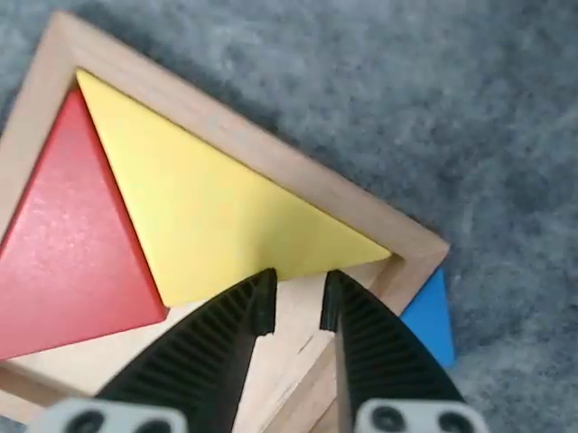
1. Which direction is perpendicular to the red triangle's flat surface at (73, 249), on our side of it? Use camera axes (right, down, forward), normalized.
x=0.00, y=0.35, z=-0.94
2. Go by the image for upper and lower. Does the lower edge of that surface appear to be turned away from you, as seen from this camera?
Yep
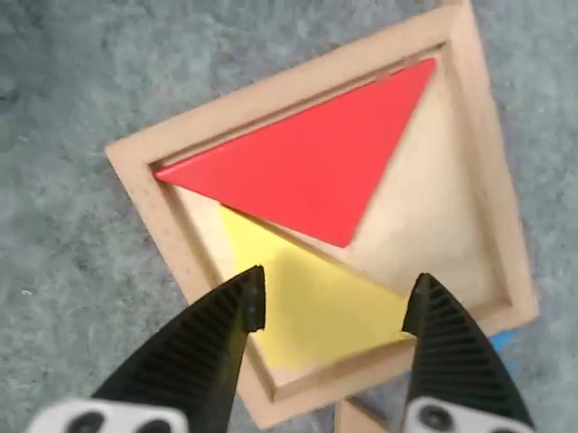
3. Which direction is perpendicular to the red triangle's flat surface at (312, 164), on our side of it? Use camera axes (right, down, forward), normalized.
x=0.13, y=0.31, z=-0.94
